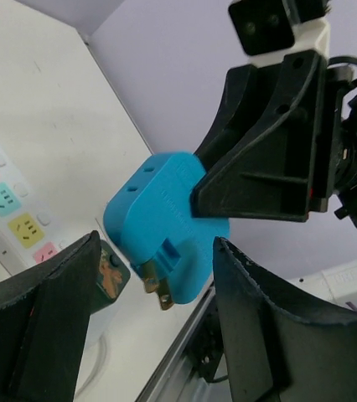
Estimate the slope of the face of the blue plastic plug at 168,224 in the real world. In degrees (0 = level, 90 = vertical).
36 degrees
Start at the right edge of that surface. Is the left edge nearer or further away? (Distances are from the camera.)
nearer
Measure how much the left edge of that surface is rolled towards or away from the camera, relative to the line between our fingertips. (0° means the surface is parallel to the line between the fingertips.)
42 degrees towards
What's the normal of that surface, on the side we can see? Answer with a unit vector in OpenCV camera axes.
[0.69, 0.04, -0.72]
